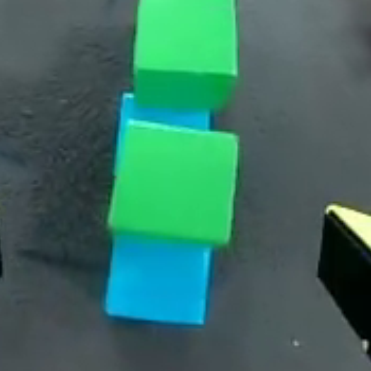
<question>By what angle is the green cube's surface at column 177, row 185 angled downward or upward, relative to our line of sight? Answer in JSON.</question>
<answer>{"direction": "up", "degrees": 12}</answer>
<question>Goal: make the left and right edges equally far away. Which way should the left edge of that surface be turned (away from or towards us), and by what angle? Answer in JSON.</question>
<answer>{"turn": "away", "degrees": 4}</answer>
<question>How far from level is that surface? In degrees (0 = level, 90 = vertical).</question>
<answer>1°</answer>
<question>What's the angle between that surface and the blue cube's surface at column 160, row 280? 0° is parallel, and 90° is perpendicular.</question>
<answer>3°</answer>
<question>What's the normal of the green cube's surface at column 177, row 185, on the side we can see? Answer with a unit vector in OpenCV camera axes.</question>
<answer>(0.08, -0.20, -0.98)</answer>
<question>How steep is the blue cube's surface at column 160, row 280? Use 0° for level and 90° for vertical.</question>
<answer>4°</answer>
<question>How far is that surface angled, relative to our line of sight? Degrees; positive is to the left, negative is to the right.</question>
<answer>-1</answer>
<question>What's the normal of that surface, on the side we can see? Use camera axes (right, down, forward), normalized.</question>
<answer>(0.07, -0.15, -0.99)</answer>
